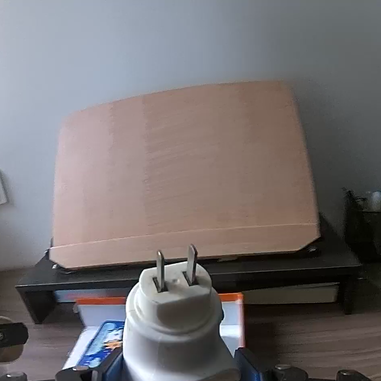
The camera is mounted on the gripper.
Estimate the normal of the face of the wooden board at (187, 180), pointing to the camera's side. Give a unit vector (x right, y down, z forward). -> x=-0.16, y=-0.31, z=-0.94
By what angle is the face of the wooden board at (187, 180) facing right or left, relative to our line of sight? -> 11° left
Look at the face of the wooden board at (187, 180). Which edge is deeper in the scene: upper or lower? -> Upper
